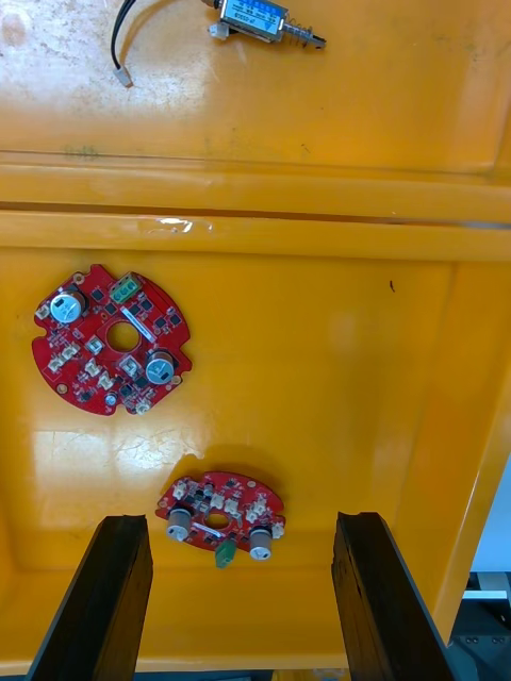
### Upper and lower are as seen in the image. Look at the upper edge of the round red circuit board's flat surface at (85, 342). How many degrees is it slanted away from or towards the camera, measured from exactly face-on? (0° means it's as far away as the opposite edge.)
towards the camera by 17 degrees

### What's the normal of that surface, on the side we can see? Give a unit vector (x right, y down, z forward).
[0.16, 0.28, -0.95]

